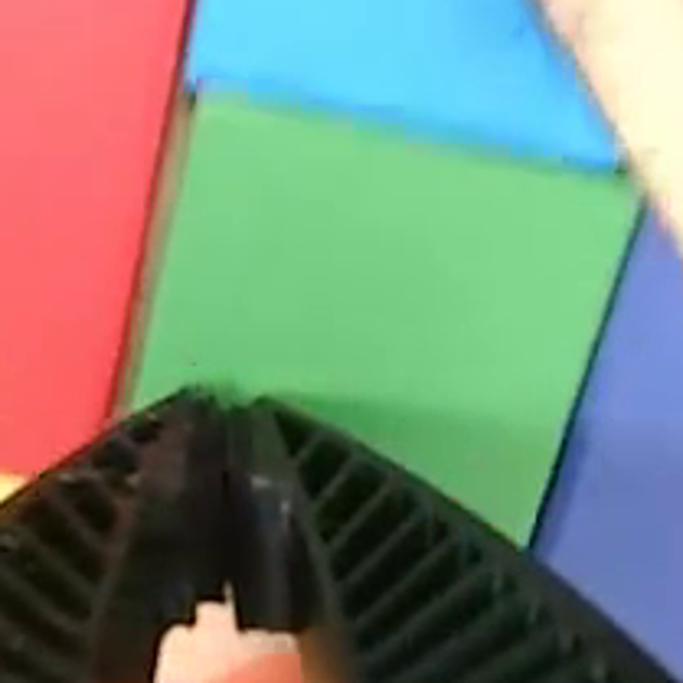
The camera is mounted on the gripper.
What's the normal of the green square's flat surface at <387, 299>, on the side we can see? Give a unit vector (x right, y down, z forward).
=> [-0.01, 0.45, -0.89]
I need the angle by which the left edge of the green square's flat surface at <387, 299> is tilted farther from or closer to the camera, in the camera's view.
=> closer by 1°
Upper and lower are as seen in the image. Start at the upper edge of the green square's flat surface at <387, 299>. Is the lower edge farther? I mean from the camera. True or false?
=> true
